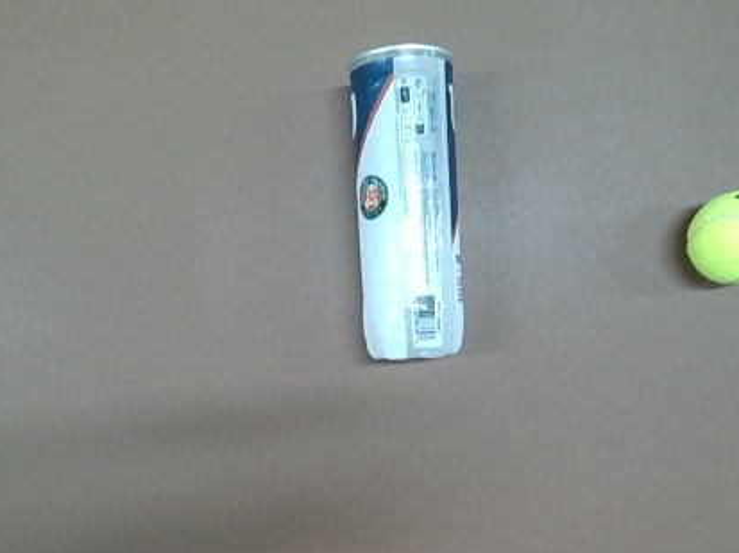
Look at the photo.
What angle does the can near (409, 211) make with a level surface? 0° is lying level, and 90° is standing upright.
1°.
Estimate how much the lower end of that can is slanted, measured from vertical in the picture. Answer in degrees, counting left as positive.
-3
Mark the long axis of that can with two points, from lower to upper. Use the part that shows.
(418, 358) and (400, 45)
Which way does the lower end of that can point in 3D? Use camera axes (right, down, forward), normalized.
(0.07, 1.00, -0.02)
